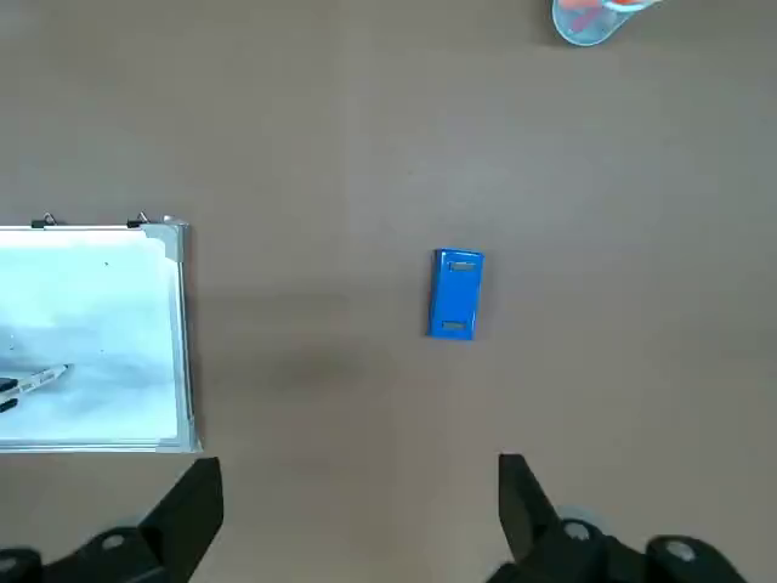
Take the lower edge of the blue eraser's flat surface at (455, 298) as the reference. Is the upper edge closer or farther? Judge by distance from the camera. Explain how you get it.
Normal (right, down, forward): (0.01, 0.16, -0.99)
Result: Closer
